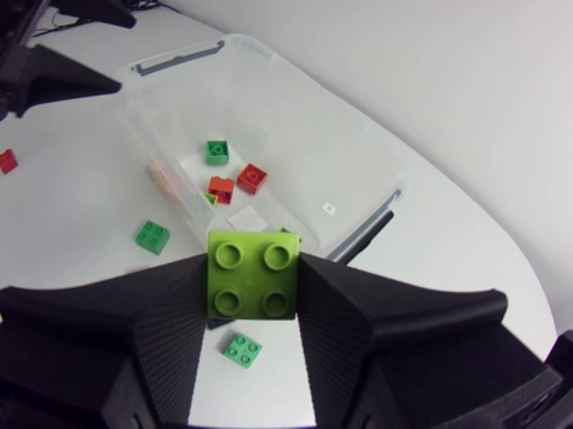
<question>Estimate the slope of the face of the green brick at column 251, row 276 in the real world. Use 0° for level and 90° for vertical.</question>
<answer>31 degrees.</answer>
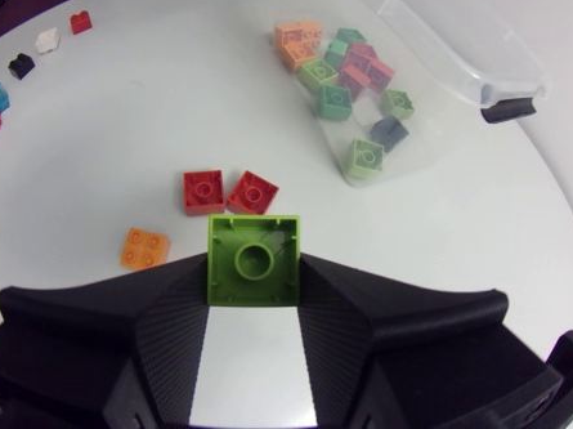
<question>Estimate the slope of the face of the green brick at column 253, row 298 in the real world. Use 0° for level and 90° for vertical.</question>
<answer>14 degrees.</answer>
